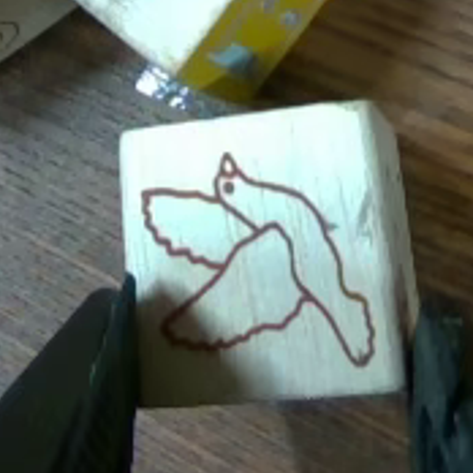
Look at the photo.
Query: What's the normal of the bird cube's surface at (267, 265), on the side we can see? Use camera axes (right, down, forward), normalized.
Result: x=-0.30, y=0.04, z=-0.95
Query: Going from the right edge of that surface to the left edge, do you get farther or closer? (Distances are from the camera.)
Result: Farther
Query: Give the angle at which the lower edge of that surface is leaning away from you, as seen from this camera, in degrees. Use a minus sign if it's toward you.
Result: 4
